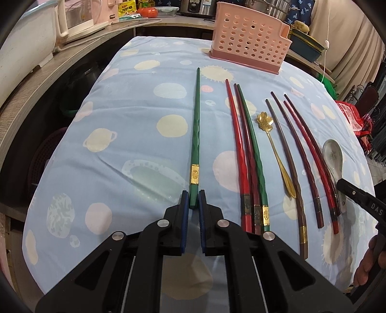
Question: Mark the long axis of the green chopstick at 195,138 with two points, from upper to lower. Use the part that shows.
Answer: 198,67 and 193,208

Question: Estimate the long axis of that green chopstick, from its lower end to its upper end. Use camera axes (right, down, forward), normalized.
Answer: [0.04, -0.86, 0.52]

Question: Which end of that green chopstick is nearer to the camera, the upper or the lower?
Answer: lower

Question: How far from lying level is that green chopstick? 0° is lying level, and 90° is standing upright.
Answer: 1 deg

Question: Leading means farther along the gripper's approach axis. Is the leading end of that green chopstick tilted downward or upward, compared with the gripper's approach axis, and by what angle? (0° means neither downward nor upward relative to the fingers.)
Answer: 44 deg up

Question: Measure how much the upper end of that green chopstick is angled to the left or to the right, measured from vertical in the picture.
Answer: 2 deg right

